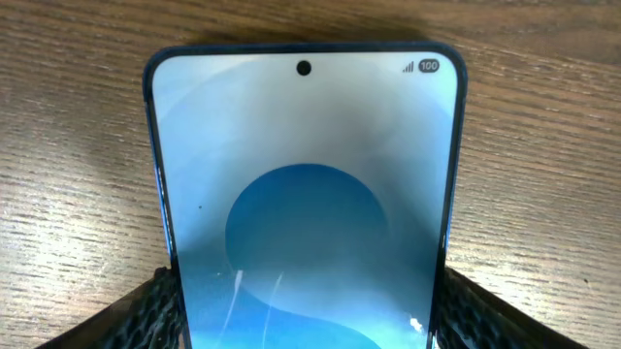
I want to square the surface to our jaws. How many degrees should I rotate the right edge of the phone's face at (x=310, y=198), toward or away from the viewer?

0°

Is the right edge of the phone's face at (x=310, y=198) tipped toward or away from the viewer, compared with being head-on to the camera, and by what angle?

0°

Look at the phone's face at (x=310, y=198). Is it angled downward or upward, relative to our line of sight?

Down

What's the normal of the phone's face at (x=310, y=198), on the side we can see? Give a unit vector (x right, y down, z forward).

x=0.00, y=0.31, z=-0.95

